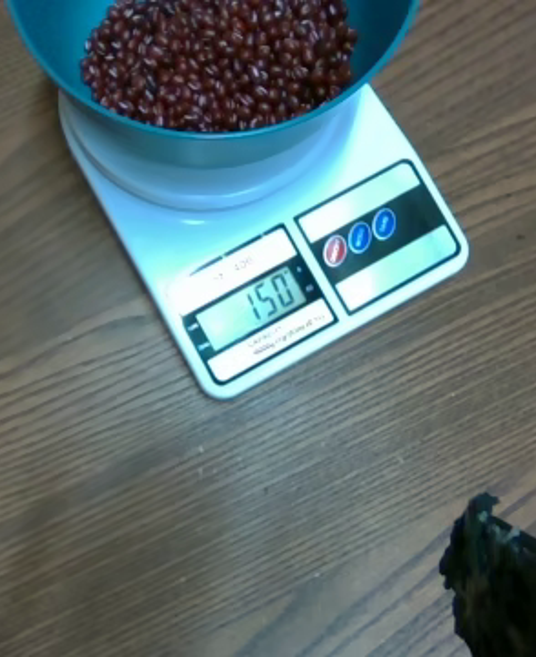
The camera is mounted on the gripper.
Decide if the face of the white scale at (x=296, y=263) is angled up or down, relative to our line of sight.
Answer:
Up.
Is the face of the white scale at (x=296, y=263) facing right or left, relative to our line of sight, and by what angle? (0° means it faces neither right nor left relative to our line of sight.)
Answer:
Right by 12 degrees.
